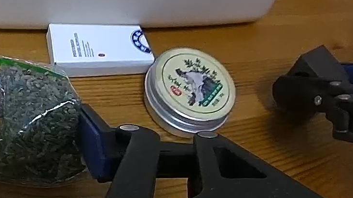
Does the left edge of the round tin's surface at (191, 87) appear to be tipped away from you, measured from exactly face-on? no
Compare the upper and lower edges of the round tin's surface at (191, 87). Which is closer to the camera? the lower edge
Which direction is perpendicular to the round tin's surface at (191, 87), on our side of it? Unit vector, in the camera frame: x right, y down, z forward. (0.36, -0.58, -0.73)
